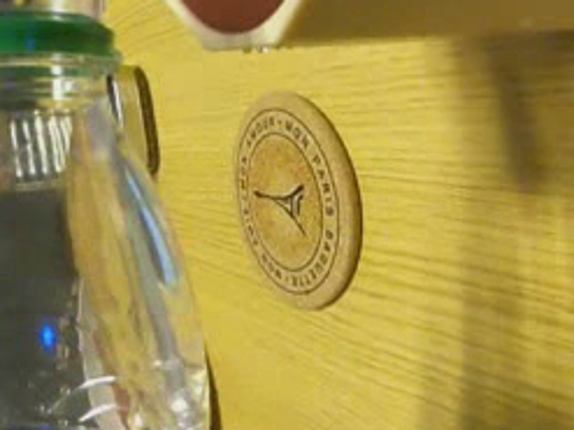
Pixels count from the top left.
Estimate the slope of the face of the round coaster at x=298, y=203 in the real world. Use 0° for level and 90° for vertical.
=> 2°
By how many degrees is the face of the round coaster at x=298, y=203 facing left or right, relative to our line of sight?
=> left by 59°
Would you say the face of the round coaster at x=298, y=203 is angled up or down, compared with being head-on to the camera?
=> down
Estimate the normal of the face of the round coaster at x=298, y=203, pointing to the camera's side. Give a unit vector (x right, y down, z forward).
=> [-0.86, 0.14, -0.49]
